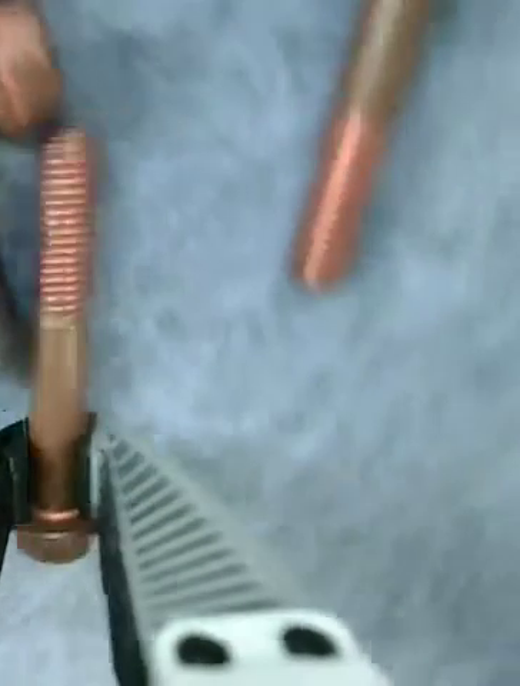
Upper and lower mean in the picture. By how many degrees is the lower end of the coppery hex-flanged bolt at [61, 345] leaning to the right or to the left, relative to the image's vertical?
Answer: Left by 2°
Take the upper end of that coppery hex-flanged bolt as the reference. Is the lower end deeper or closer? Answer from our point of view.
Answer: Deeper
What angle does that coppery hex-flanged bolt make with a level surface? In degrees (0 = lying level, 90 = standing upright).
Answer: 2°
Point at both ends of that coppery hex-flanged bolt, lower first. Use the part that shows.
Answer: [54, 562] and [67, 129]
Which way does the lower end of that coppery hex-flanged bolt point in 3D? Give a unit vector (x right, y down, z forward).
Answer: (-0.15, 0.90, 0.41)
